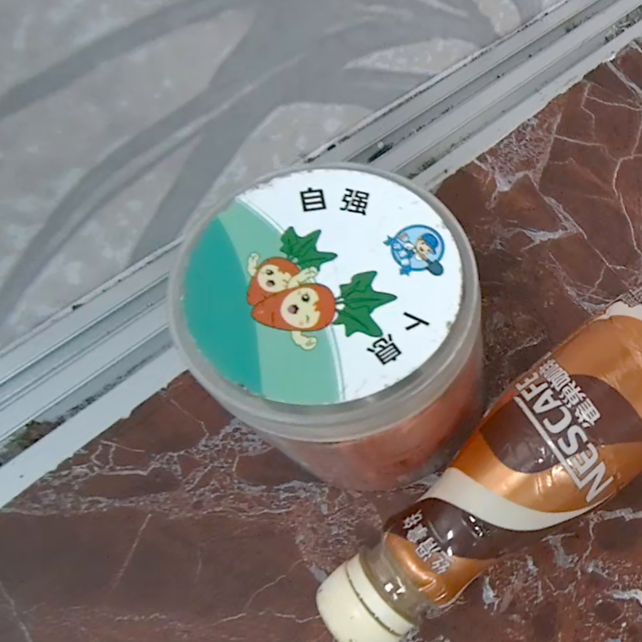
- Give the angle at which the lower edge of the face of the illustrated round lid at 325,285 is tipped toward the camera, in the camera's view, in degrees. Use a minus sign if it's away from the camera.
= 29
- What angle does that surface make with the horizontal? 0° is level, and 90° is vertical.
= 1°.
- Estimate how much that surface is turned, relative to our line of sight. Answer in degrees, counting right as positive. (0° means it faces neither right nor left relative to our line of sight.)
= -13
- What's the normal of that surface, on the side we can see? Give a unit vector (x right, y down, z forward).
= x=-0.22, y=-0.43, z=-0.88
